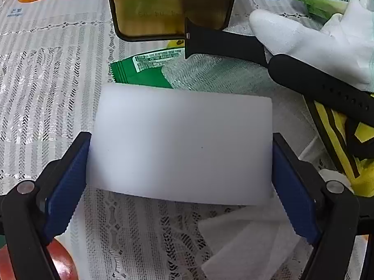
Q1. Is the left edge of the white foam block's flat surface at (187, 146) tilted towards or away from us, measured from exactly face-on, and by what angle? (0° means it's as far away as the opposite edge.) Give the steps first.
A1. Normal (right, down, forward): [0.08, -0.15, -0.99]
Result: towards us by 5°

